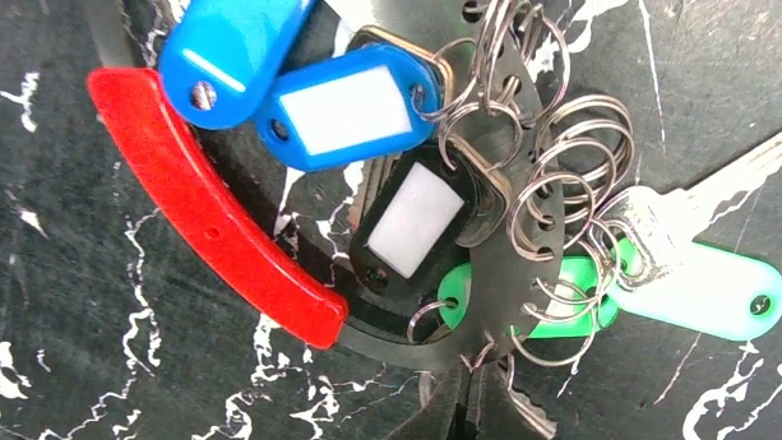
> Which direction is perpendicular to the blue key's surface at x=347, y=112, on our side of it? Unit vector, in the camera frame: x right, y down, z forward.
x=-0.34, y=0.41, z=-0.84
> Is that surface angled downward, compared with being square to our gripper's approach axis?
No
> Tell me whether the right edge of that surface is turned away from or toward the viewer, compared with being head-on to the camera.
Toward the viewer
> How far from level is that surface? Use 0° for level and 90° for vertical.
6°
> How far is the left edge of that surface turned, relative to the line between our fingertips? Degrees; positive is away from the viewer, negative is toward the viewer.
11
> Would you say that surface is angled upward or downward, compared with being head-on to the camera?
Downward
